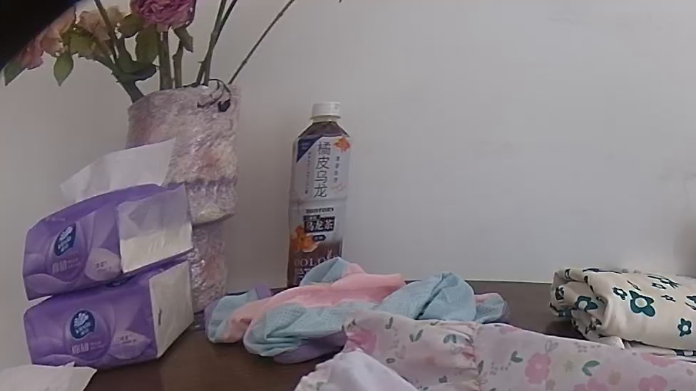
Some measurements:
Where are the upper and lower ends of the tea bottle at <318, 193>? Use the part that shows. <330, 102> and <313, 286>
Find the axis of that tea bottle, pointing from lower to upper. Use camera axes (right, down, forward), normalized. [0.04, -1.00, -0.02]
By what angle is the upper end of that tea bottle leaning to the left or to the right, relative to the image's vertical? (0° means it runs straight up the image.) 5 degrees to the right.
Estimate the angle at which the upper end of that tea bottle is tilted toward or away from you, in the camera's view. 1 degree toward me.
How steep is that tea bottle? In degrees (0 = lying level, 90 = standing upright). 86 degrees.
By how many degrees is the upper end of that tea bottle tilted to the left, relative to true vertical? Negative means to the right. -3
